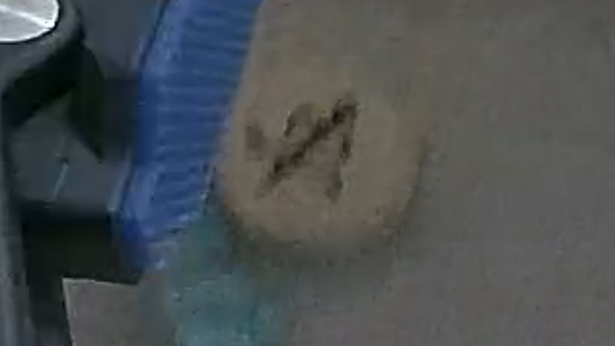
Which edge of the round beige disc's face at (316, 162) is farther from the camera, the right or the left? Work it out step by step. Normal (right, down, forward): (-0.33, -0.24, -0.91)
Result: the left edge
